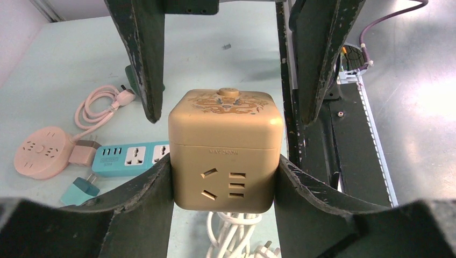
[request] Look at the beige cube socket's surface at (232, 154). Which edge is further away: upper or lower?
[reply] The lower edge
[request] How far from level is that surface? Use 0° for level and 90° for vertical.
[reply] 53°
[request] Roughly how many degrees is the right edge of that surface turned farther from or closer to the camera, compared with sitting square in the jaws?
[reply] 2° closer to the camera
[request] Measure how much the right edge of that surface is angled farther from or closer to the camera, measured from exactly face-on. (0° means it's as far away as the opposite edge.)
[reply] 1° closer to the camera
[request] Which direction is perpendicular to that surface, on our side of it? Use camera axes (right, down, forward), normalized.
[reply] (-0.04, 0.39, -0.92)
